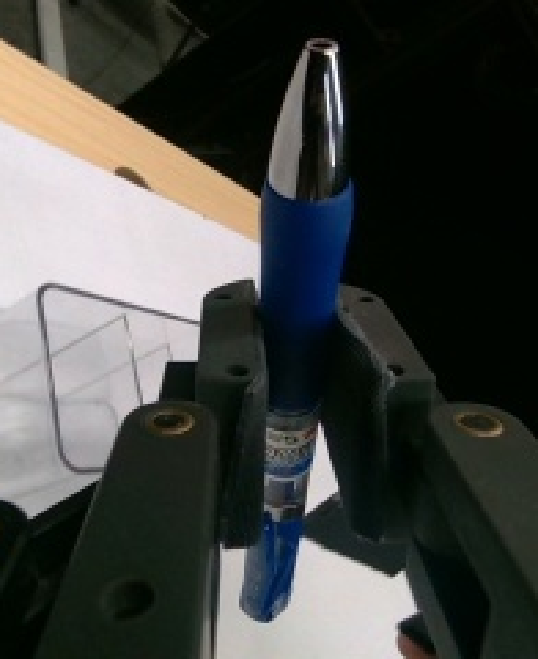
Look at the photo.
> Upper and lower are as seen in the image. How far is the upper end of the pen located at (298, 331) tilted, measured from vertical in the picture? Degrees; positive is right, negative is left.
4
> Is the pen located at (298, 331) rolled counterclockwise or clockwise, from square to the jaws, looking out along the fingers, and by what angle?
Clockwise by 1 degree.
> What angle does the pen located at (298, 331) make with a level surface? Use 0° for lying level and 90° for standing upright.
36 degrees.
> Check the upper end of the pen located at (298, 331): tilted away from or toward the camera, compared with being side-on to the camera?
Toward.
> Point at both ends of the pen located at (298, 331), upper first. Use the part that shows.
(319, 39) and (277, 621)
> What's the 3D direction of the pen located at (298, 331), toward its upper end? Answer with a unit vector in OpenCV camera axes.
[0.04, -0.86, -0.51]
